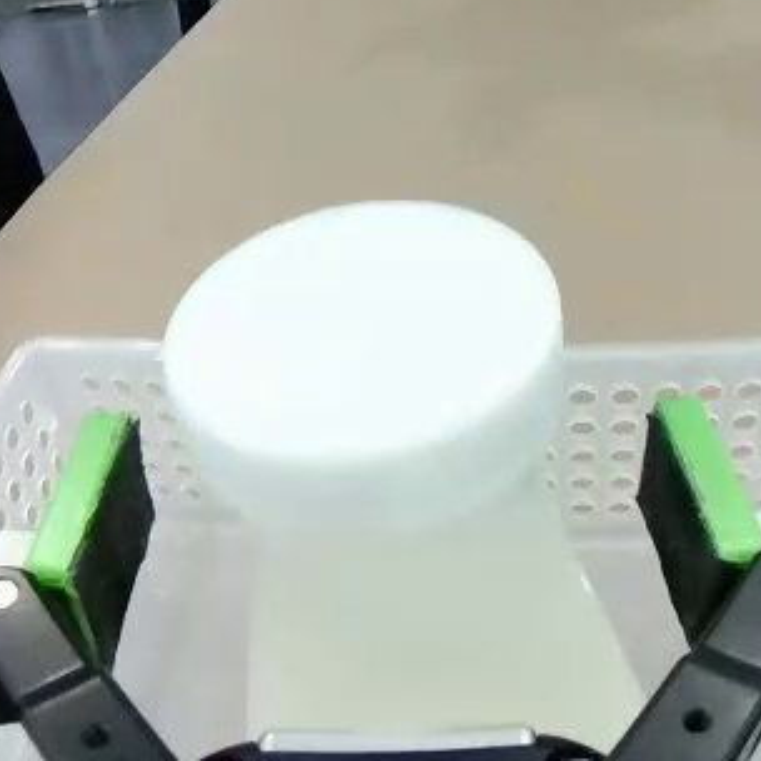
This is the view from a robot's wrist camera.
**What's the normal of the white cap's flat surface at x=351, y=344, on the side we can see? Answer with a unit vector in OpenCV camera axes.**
(-0.16, -0.72, -0.67)

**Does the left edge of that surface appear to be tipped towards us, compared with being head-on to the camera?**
Nope.

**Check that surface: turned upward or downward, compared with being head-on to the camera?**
Up.

